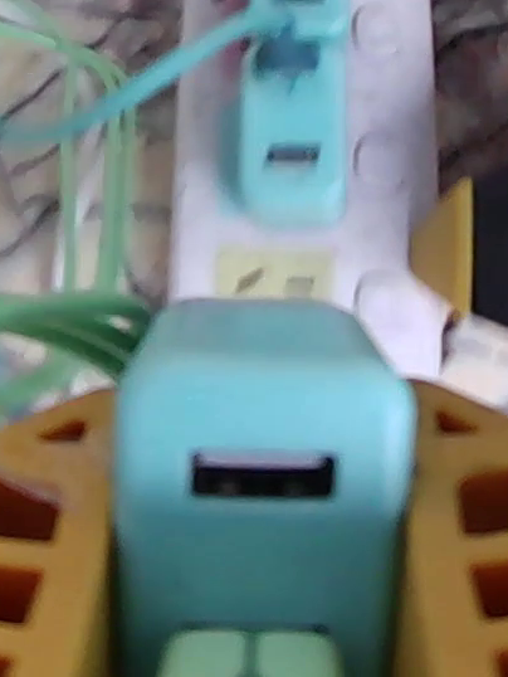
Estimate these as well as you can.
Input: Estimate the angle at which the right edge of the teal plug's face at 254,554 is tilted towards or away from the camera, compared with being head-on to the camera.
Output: 0°
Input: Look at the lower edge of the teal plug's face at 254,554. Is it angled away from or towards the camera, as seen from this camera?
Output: away from the camera
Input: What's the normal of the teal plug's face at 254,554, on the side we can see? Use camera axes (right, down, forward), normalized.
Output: (0.00, 0.17, -0.98)
